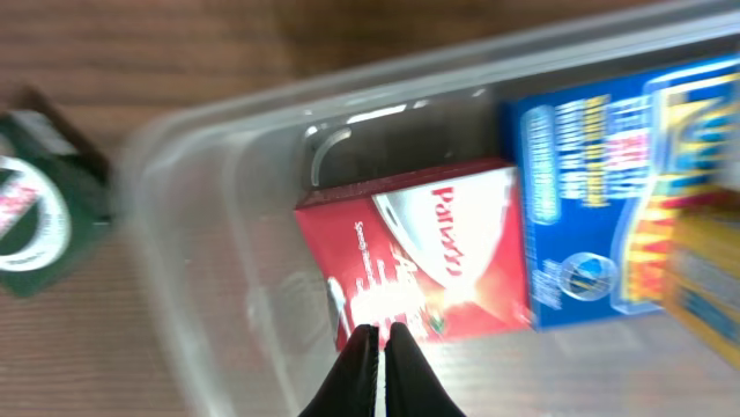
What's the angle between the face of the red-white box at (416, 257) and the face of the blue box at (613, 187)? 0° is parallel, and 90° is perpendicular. 3 deg
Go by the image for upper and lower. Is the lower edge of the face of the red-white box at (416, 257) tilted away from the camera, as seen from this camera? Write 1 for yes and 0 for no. 1
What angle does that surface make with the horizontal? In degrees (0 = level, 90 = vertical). 4 deg
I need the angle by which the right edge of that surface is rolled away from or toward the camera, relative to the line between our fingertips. Away from the camera by 1 deg
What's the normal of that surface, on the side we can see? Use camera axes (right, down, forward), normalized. [0.01, 0.27, -0.96]
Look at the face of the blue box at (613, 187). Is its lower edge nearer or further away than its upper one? Further away
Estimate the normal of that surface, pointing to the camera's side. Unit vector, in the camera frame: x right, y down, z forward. [-0.03, 0.29, -0.96]
